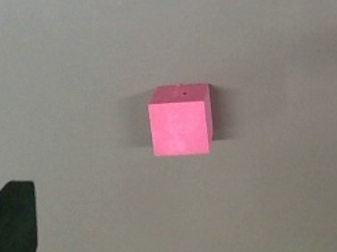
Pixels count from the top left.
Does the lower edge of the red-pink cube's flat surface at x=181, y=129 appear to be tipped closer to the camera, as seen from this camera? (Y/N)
N

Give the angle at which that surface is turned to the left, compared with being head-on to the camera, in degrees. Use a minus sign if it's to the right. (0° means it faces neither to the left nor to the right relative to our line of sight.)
10

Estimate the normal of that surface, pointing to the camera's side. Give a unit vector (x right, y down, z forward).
[-0.19, 0.36, -0.92]

